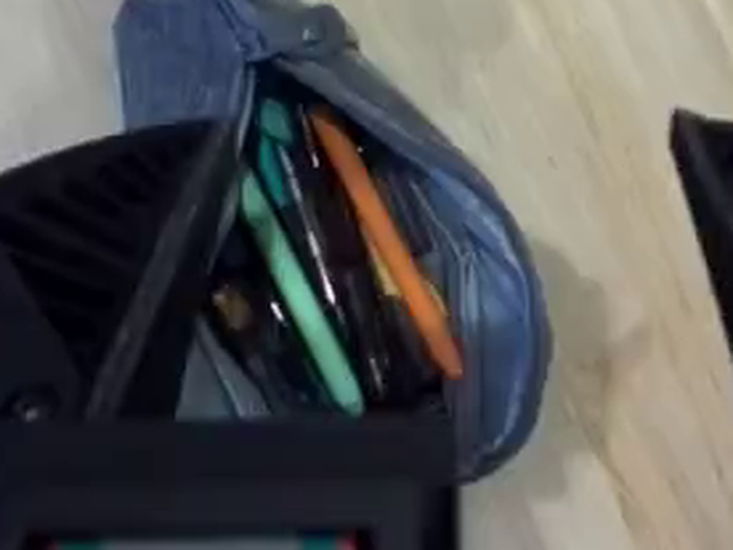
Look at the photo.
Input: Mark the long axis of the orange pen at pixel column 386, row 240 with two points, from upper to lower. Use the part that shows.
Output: column 316, row 107 and column 459, row 377
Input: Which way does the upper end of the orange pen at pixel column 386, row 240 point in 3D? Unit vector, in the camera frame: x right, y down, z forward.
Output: x=-0.47, y=-0.87, z=-0.11
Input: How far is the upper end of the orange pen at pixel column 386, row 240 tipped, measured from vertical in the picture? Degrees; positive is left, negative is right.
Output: 28
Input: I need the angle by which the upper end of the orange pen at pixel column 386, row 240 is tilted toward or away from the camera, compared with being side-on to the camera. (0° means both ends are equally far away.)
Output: 5° toward the camera
